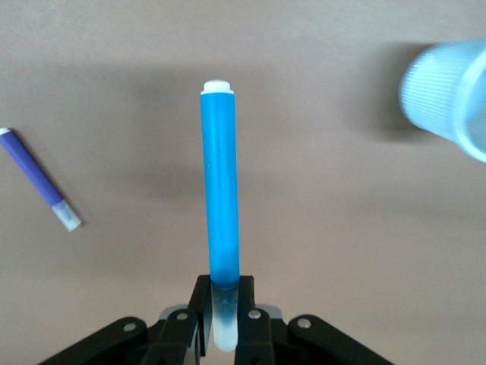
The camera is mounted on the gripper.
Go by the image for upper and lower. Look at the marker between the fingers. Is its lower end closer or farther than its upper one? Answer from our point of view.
farther
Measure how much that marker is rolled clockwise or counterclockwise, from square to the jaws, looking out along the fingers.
0 degrees
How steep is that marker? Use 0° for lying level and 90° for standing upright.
10 degrees
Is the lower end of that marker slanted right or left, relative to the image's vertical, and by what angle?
right by 2 degrees
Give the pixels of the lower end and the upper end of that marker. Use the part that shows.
(x=228, y=350) and (x=217, y=80)
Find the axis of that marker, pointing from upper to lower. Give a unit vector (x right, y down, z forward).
(0.02, 0.97, 0.23)
